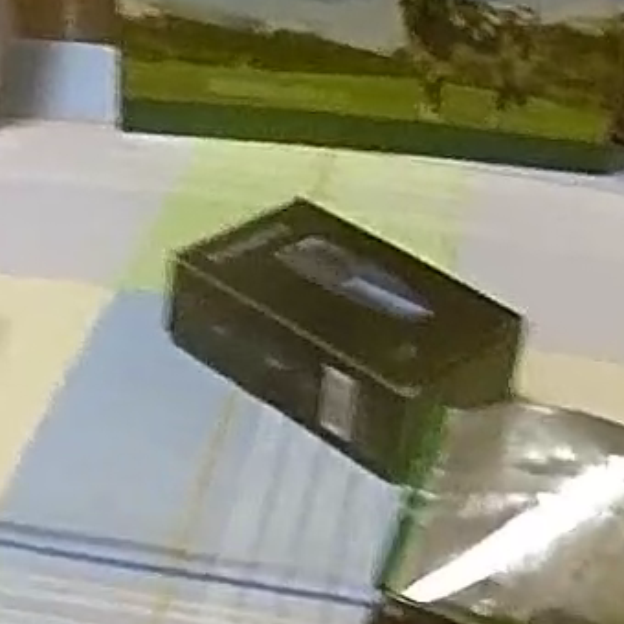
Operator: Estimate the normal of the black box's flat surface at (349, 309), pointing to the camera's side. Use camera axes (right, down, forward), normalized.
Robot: x=0.06, y=-0.83, z=-0.56
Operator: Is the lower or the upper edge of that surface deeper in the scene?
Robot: Upper.
